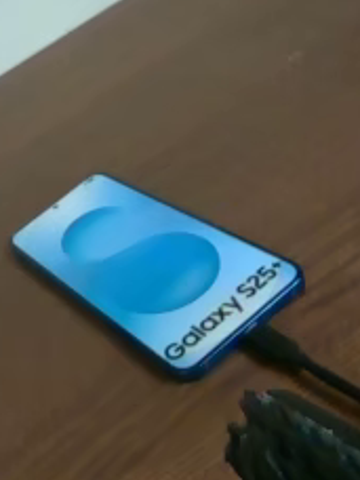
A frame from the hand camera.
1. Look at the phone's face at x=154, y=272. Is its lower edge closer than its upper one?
Yes
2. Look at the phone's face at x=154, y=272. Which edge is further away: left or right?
The left edge
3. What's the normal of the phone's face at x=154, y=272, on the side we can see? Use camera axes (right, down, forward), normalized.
(-0.28, -0.70, -0.65)
